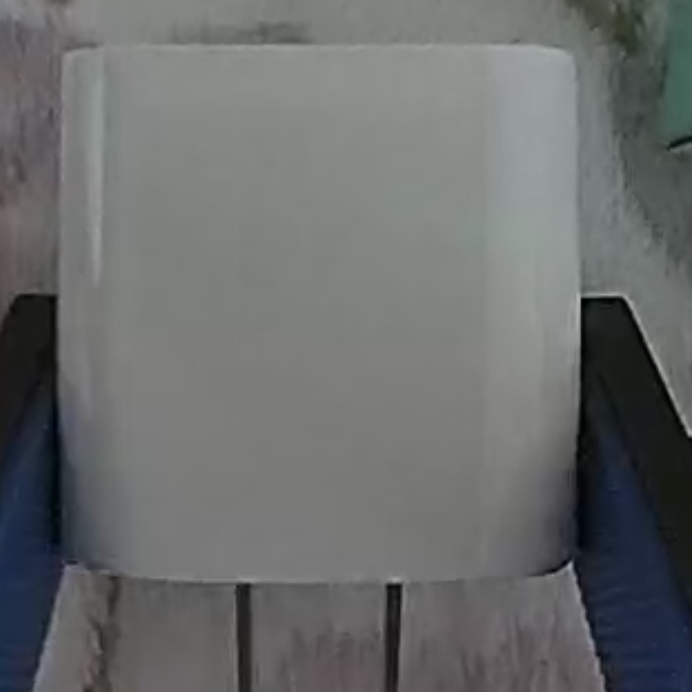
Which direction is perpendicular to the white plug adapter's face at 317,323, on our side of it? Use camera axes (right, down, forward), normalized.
[0.01, 0.08, -1.00]
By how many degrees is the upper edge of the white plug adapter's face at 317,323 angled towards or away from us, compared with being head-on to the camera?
Towards by 4 deg.
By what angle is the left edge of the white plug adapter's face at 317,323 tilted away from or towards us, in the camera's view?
Away by 1 deg.
